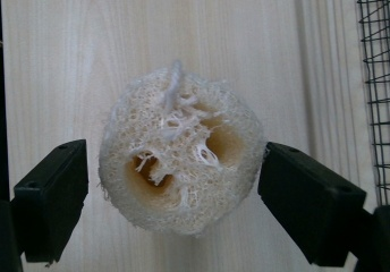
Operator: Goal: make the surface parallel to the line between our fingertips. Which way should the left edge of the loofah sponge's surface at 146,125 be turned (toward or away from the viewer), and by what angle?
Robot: turn it 1 degree away from the viewer
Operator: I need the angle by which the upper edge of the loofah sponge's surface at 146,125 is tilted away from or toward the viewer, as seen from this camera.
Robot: 5 degrees toward
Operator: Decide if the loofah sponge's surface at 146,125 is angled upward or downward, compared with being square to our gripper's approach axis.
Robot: up
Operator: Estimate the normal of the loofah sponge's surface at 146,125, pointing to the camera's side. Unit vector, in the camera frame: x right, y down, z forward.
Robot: [0.21, 0.13, -0.97]
